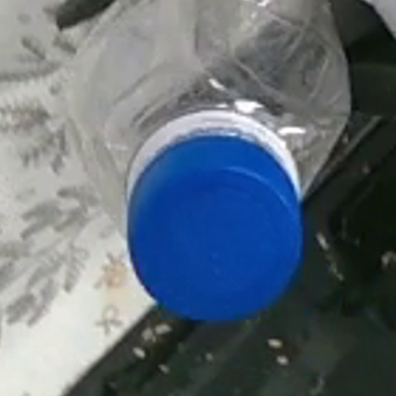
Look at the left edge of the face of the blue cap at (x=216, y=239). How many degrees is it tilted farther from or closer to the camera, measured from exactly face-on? 4° closer
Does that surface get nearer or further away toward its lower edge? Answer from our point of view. Further away
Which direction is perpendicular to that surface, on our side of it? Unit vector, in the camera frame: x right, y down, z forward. [0.05, 0.39, -0.92]
